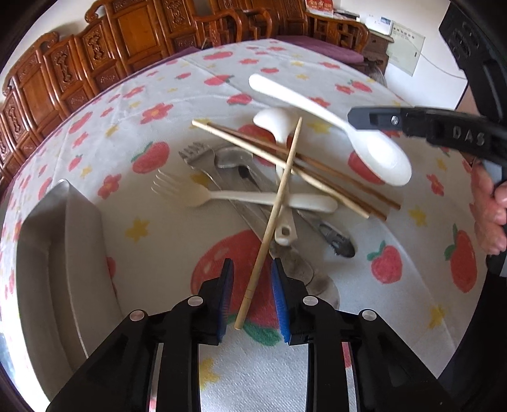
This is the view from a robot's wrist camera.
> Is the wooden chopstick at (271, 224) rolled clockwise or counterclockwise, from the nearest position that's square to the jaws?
clockwise
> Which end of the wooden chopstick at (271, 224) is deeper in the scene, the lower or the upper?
the upper end
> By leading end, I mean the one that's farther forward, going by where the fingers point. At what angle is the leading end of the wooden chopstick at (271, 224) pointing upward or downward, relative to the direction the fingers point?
upward by 49°
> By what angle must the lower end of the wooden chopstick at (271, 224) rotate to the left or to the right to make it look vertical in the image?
turn it to the right by 17°
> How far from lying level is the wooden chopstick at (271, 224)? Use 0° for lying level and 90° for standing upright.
1°
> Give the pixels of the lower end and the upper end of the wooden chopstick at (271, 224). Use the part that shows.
(237, 329) and (301, 117)
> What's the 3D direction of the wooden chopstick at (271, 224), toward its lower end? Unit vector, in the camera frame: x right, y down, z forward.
x=-0.31, y=0.83, z=-0.46
